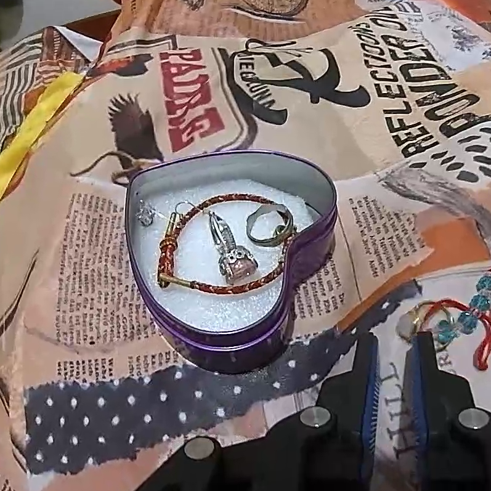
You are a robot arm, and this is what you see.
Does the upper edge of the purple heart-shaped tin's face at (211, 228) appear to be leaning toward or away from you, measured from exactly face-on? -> Away
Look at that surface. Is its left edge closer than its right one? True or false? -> False
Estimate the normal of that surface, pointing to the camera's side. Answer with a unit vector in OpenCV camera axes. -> [-0.07, -0.65, -0.75]
